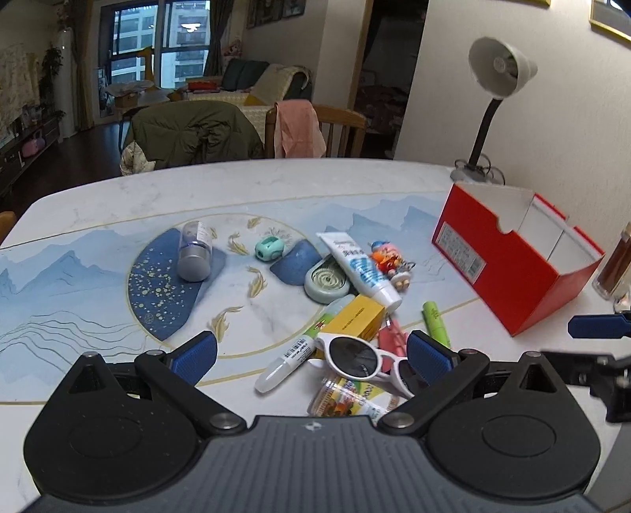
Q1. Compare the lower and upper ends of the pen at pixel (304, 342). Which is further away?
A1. the upper end

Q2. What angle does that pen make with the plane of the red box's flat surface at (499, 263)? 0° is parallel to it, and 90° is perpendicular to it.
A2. 53°

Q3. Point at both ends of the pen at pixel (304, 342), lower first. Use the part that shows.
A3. (259, 392) and (348, 291)

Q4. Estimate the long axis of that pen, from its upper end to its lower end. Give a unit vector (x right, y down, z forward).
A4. x=-0.55, y=0.50, z=-0.66

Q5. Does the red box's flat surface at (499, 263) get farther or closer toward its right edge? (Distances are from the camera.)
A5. closer

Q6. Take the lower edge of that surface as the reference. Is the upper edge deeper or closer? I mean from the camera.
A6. closer

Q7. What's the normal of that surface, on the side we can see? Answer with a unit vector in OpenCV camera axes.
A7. x=-0.93, y=0.11, z=-0.34

